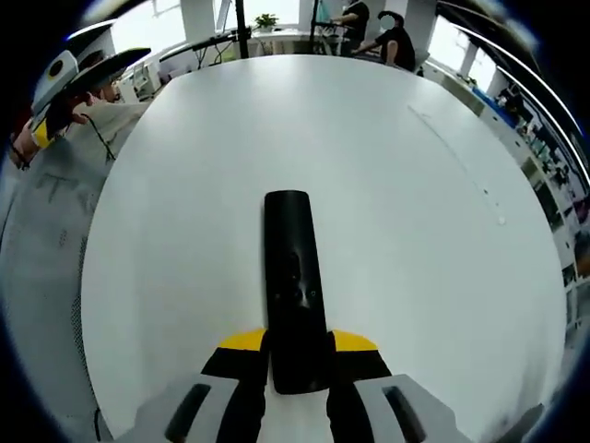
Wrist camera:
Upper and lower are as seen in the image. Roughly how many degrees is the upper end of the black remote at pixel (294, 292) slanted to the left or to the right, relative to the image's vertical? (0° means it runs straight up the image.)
left by 4°
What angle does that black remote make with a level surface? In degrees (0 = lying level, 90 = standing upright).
1°
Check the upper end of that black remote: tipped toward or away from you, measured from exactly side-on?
away
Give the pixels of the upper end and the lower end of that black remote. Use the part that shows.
(287, 190) and (302, 393)
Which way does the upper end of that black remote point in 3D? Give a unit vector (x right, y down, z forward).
[-0.07, -0.86, 0.50]
